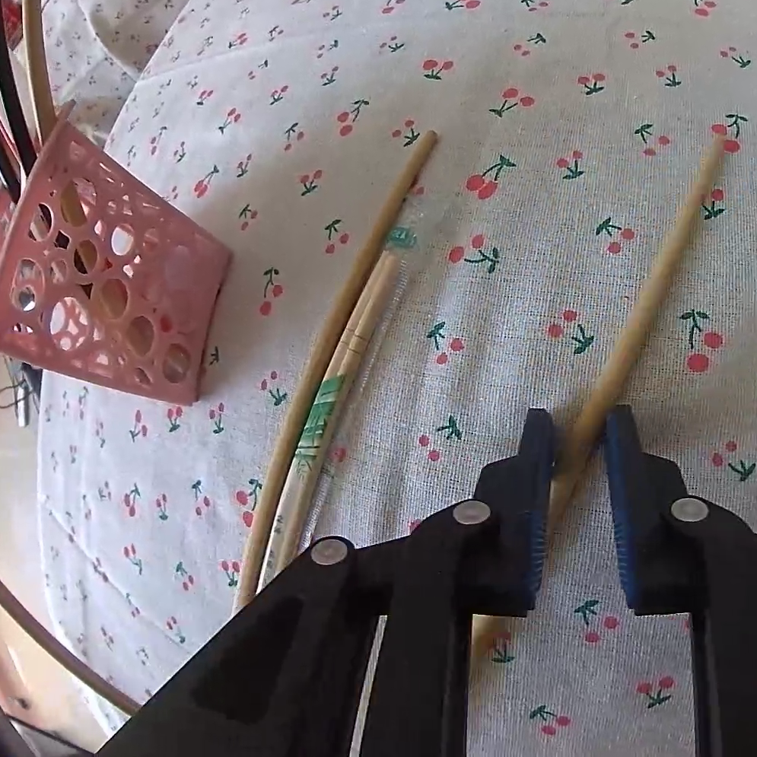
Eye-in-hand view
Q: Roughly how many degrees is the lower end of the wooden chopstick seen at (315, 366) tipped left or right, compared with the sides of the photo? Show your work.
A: Ends: lower (241, 614); upper (436, 133)
Result: left by 22 degrees
